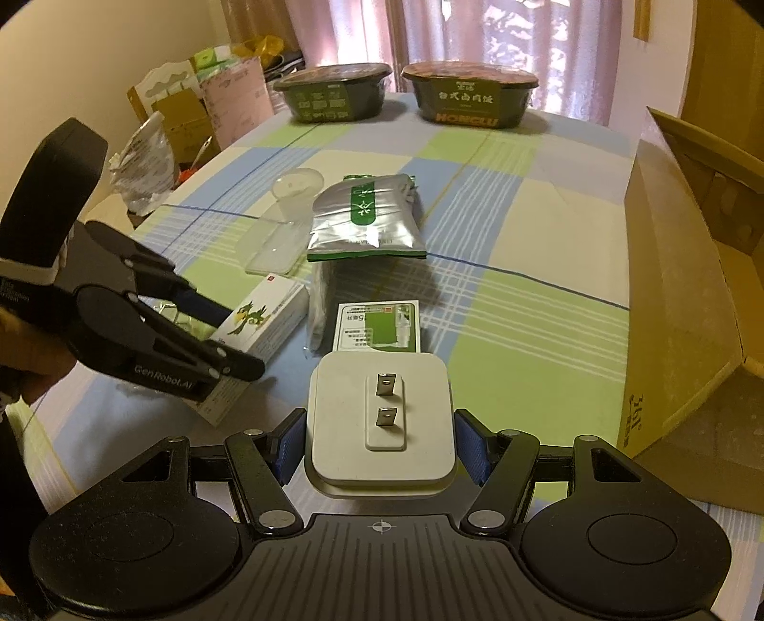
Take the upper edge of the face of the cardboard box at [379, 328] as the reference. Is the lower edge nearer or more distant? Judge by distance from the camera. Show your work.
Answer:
Normal (right, down, forward): (-0.10, -0.65, -0.75)
Result: Nearer
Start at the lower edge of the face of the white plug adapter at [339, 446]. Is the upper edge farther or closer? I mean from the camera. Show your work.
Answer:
Normal (right, down, forward): (0.06, -0.61, -0.79)
Result: Farther
